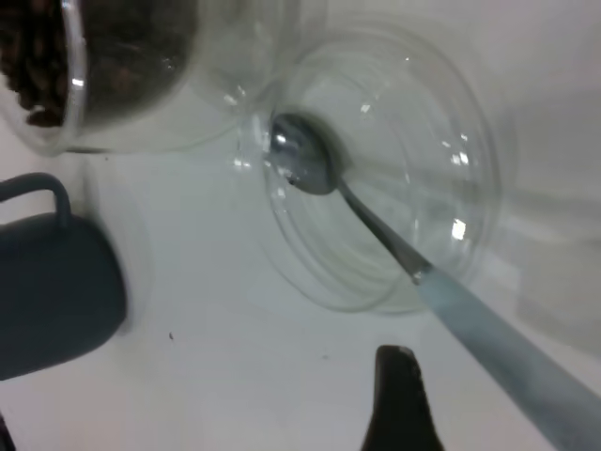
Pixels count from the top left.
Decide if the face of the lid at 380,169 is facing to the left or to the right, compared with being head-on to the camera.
Left
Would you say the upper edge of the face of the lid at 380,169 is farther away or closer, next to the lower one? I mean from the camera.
Closer
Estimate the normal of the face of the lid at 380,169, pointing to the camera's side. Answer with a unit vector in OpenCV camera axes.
[-0.72, 0.28, -0.63]
